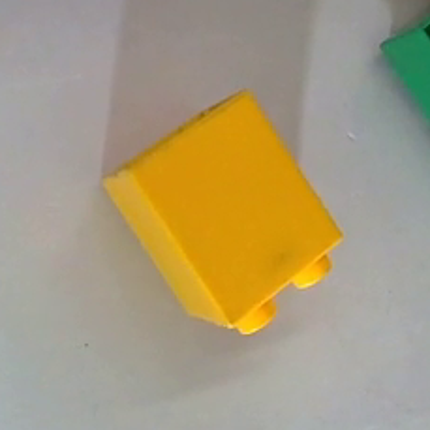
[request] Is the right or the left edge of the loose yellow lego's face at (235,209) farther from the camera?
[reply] Right
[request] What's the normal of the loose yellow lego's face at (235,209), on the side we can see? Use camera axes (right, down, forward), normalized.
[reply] x=0.30, y=-0.03, z=-0.95
